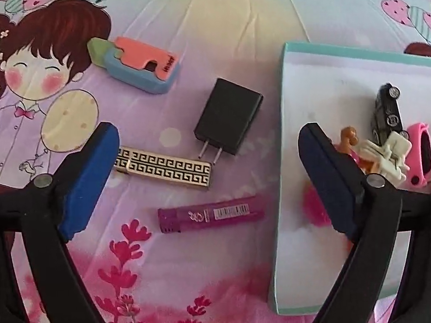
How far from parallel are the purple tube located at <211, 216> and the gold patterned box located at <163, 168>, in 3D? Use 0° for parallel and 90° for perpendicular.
19°
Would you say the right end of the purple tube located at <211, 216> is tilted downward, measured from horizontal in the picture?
nope
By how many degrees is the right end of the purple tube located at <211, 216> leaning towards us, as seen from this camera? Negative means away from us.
-5
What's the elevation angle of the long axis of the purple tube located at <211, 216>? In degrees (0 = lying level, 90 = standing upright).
3°
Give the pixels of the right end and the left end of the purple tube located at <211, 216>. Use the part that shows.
<265, 205> and <157, 222>
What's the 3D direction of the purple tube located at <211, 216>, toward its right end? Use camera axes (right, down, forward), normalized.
(0.98, -0.15, 0.13)
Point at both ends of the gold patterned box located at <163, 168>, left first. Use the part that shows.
<116, 156> and <211, 176>
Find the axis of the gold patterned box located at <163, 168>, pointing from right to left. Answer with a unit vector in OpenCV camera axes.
(-0.99, -0.16, -0.04)
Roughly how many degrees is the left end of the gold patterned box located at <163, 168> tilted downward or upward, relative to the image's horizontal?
12° up
